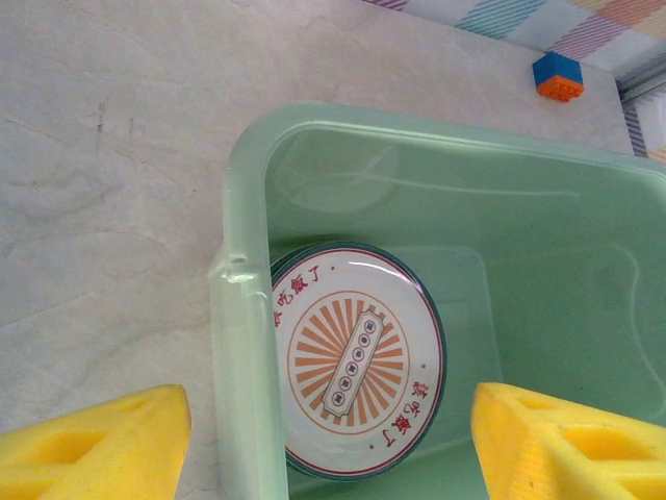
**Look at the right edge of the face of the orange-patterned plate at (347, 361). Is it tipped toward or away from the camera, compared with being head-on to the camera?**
Away.

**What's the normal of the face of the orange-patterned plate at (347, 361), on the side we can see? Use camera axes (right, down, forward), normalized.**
(0.44, -0.22, -0.87)

